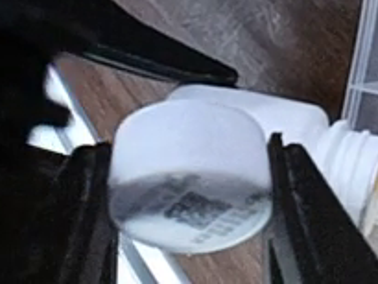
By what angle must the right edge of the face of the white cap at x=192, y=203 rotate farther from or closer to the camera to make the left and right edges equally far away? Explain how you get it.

Normal (right, down, forward): (0.06, 0.77, -0.64)
Result: Turn it closer to the camera by 7°

